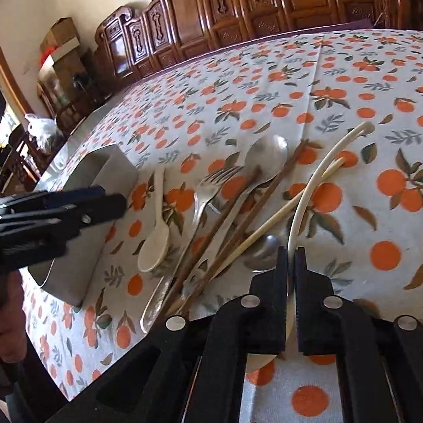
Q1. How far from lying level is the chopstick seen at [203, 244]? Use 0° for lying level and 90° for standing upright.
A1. 1°

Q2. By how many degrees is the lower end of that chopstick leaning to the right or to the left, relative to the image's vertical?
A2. To the left by 33°

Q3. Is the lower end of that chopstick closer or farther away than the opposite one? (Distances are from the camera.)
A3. Closer

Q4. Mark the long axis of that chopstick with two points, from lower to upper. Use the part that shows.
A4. [154, 324] and [258, 167]

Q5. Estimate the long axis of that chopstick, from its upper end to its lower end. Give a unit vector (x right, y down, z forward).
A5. [-0.57, 0.78, -0.27]

